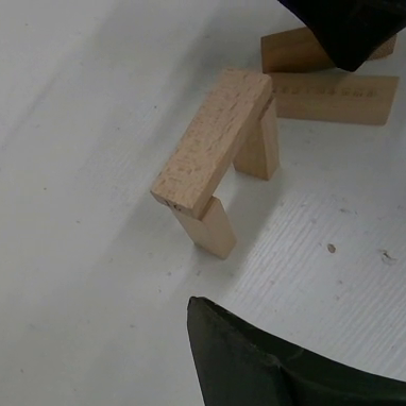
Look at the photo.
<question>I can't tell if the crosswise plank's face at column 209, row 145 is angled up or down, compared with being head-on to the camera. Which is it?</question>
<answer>up</answer>
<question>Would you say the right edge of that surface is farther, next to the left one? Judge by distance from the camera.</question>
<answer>no</answer>
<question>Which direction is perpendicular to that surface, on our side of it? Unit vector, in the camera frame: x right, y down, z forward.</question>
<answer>x=-0.18, y=-0.37, z=-0.91</answer>
